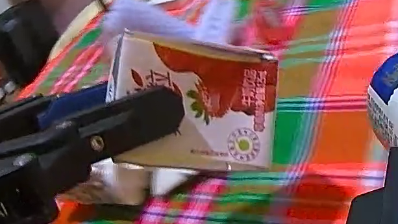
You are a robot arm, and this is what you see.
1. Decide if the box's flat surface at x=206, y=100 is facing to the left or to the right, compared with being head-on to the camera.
Right
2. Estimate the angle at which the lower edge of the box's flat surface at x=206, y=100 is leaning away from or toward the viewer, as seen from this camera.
1° toward
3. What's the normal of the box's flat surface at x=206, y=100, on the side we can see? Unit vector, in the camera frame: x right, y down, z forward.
(0.32, 0.00, -0.95)
